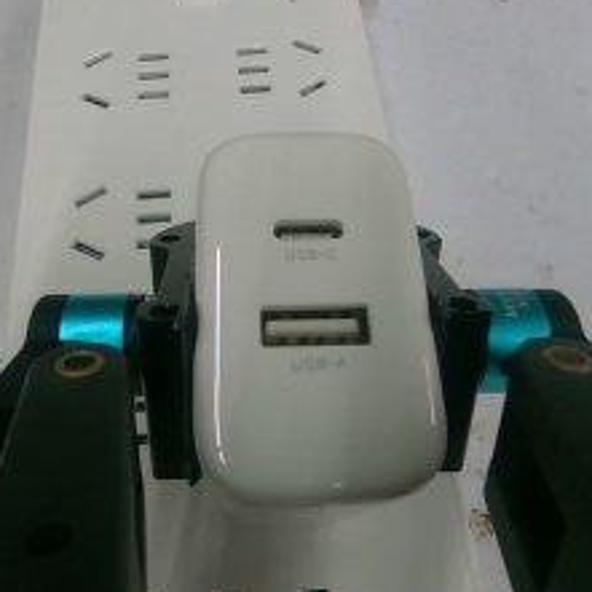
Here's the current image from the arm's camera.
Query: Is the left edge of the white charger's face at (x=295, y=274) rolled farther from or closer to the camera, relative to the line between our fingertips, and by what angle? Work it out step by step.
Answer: Normal (right, down, forward): x=0.07, y=-0.37, z=-0.93
Line between the fingertips: x=1.00, y=0.01, z=0.10
Result: 1 deg farther from the camera
